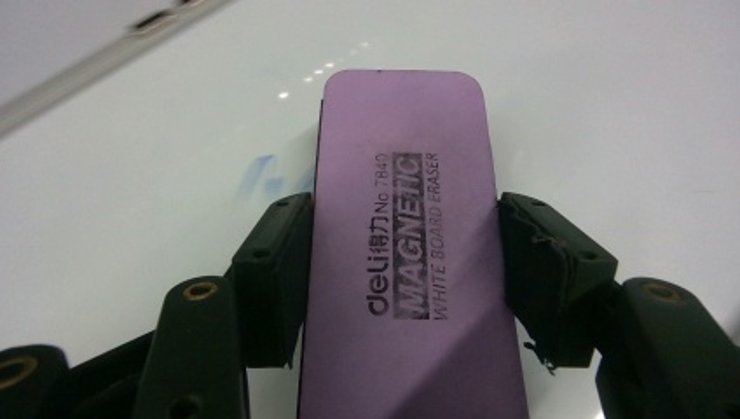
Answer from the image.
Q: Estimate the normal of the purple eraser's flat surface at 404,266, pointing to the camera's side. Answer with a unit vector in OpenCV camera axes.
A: (0.01, -0.42, -0.91)
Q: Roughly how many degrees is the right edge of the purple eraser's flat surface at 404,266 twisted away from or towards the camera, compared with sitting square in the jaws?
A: away by 1 degree
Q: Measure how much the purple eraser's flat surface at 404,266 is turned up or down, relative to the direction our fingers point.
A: up by 42 degrees
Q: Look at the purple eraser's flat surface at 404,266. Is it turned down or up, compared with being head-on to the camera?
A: up
